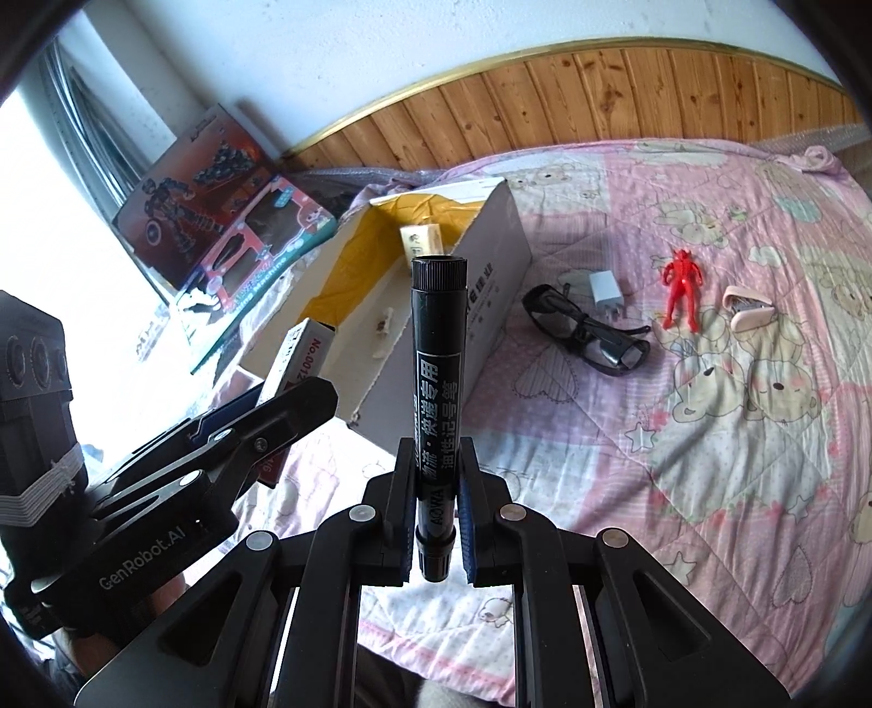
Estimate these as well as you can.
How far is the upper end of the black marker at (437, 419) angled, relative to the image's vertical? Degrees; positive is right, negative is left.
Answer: 1
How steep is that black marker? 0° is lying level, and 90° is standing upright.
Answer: 51 degrees
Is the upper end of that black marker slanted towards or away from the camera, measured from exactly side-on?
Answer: towards the camera
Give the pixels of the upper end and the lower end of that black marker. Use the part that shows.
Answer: (438, 256) and (434, 581)
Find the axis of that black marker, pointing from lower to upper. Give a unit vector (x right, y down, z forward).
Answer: [0.01, -0.94, -0.35]
